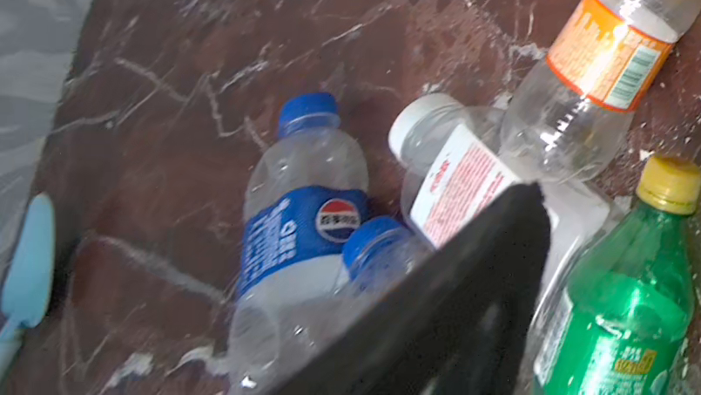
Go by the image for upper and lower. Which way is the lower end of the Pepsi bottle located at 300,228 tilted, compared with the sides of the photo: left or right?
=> left
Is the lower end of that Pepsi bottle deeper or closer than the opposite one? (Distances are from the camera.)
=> closer
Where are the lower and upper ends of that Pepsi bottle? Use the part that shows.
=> 270,389 and 326,92
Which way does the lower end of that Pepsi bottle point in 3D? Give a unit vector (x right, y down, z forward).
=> [-0.01, 0.91, -0.42]
